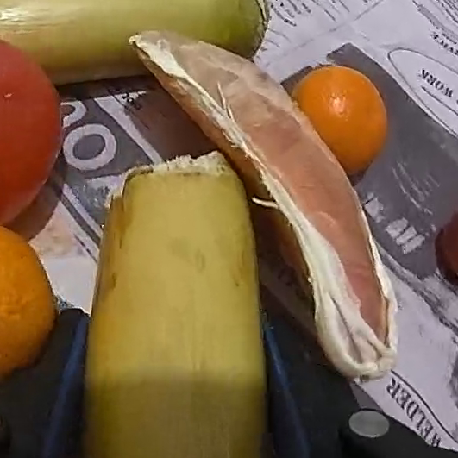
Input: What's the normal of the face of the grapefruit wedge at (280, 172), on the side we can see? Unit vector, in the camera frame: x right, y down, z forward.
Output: [0.34, -0.52, -0.78]
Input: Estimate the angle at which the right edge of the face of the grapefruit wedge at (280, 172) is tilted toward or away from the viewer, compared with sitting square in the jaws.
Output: 15 degrees away
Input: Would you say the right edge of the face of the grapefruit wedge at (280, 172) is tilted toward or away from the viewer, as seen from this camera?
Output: Away
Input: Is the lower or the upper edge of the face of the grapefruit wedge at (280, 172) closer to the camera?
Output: Lower
